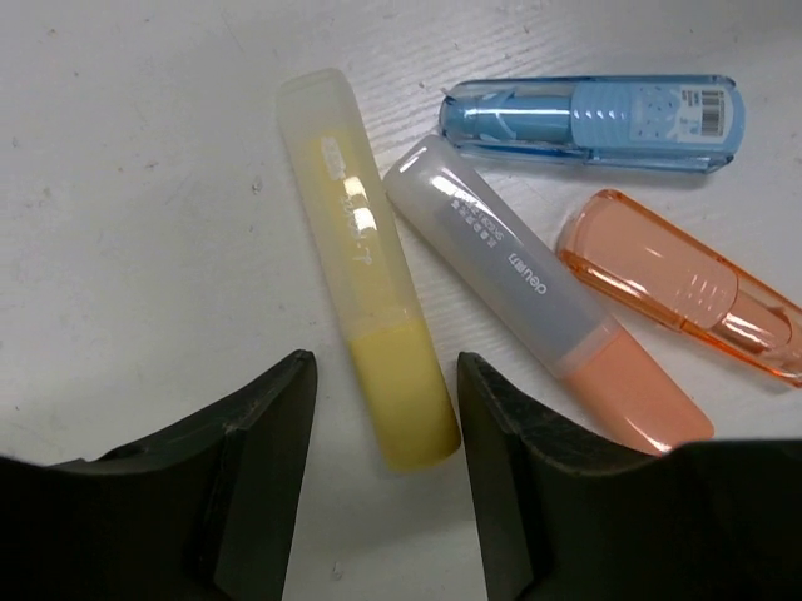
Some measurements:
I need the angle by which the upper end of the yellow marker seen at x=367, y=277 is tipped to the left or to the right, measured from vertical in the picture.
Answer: 16 degrees left
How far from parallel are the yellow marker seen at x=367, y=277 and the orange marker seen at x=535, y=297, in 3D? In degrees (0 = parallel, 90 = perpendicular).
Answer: 25 degrees
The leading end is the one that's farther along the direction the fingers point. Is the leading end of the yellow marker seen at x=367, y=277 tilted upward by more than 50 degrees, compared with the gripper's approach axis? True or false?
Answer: false
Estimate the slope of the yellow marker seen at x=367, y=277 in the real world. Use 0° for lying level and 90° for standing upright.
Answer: 6 degrees
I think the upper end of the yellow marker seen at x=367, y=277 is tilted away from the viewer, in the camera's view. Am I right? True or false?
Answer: true
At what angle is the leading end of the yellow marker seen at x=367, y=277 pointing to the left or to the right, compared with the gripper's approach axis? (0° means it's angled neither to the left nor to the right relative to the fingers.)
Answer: 19 degrees left
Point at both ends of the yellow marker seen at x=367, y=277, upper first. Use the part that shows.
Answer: x=308, y=74 and x=423, y=468
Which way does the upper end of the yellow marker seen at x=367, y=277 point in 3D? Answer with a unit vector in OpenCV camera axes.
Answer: x=-0.28, y=-0.95, z=0.12
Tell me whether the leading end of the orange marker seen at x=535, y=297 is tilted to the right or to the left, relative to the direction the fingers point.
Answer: left
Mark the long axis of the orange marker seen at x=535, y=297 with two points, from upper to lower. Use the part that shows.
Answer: x=402, y=156 and x=685, y=456
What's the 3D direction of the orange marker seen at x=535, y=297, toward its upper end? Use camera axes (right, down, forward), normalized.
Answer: x=-0.66, y=-0.74, z=0.13
